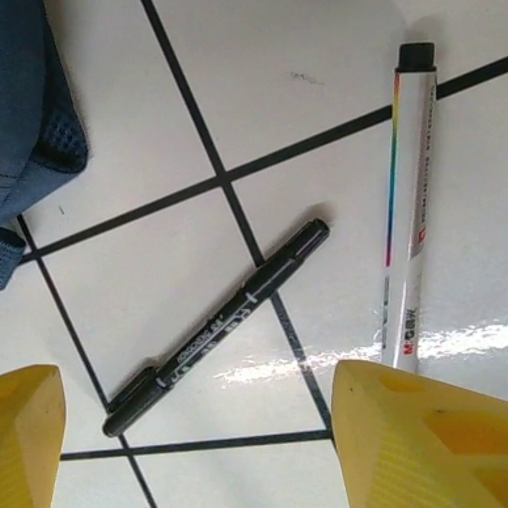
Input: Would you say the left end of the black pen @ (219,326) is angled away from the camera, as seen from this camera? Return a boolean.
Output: True
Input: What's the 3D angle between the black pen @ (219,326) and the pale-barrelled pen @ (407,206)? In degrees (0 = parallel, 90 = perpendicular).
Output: 42°.
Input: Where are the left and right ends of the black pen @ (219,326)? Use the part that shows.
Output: (104,433) and (327,225)
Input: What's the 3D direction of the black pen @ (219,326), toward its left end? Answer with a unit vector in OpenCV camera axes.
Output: (-0.62, 0.62, 0.48)
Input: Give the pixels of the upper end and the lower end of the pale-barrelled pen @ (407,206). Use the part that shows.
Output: (417,43) and (396,369)
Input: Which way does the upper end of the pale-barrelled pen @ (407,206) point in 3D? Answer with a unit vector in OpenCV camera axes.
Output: (-0.01, -0.93, -0.38)
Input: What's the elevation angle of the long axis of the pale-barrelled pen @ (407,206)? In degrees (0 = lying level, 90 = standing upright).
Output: 1°.
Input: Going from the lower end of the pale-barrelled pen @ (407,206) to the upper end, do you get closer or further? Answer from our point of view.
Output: Closer.
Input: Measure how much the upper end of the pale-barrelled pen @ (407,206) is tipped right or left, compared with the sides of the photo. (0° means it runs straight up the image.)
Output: Right by 4°.
